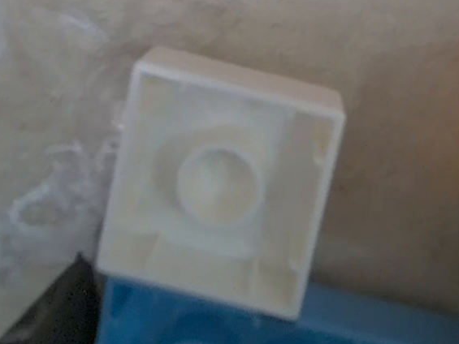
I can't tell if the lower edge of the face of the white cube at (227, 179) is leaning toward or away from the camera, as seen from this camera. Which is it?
Away from the camera

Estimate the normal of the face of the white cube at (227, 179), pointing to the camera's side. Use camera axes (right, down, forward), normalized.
(-0.08, 0.44, -0.89)

